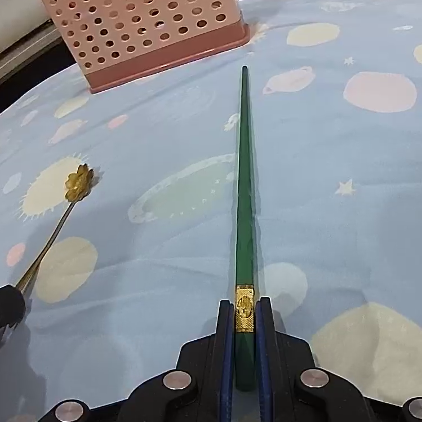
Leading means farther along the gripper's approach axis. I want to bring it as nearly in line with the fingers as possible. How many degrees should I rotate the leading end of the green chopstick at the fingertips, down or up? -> Turn it 33° down.
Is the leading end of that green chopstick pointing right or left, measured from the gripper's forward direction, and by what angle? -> 0°.
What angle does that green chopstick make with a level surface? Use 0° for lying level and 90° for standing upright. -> 2°.
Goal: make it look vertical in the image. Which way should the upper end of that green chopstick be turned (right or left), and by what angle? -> 0°.
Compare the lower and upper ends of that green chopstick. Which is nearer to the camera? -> Lower.
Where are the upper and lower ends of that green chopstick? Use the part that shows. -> (245, 66) and (244, 390)
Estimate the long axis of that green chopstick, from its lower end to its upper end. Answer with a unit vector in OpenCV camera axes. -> (0.07, -0.72, 0.69)
